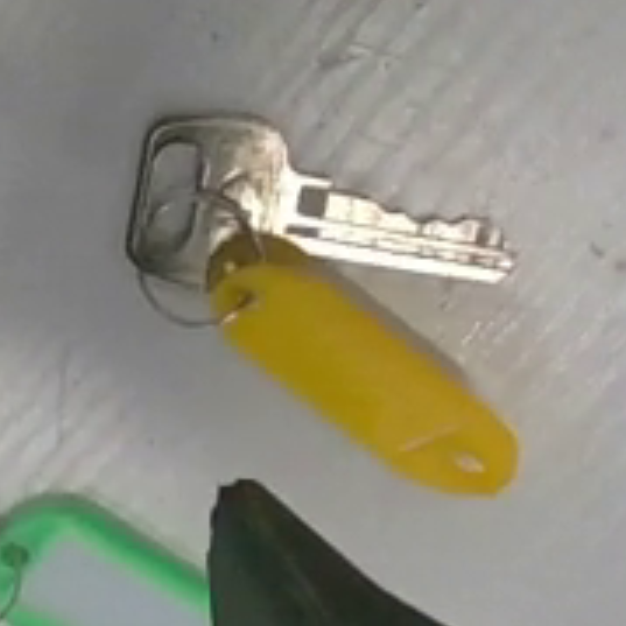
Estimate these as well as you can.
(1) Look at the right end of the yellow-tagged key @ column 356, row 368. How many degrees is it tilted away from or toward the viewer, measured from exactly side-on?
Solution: 18 degrees away from the viewer
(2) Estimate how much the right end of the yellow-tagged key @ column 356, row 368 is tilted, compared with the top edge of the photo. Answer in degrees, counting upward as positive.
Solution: -39
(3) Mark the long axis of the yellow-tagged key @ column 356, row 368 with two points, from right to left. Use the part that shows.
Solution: column 504, row 486 and column 214, row 254
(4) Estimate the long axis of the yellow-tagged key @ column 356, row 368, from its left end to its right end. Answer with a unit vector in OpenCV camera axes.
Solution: [0.75, 0.61, 0.26]
